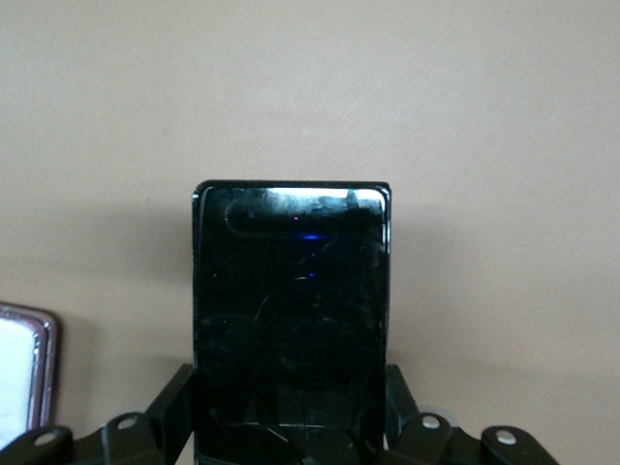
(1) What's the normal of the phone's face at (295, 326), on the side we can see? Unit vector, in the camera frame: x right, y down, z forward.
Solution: (-0.03, 0.04, -1.00)
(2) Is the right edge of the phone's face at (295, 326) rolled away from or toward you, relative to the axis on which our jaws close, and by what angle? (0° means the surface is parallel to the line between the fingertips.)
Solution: Toward by 1°.
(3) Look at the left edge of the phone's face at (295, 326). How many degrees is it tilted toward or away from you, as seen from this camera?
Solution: Away by 4°.
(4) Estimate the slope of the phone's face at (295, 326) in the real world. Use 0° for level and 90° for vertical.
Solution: 6°.
